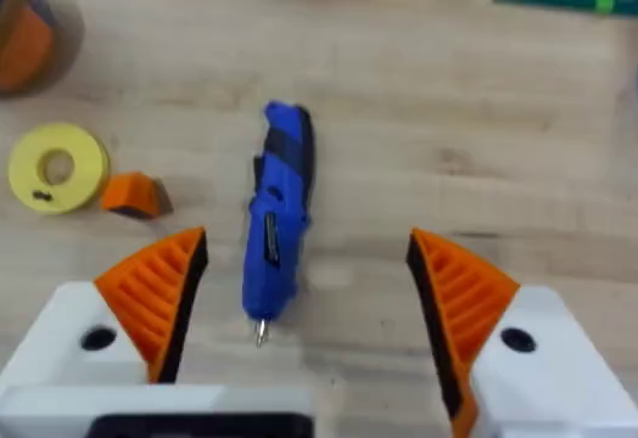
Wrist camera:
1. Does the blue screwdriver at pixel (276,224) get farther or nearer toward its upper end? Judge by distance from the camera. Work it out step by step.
Ends: upper (294,104); lower (257,345)
Axis, lower to upper (right, down, forward): x=0.14, y=-0.98, z=0.17
Result: Farther.
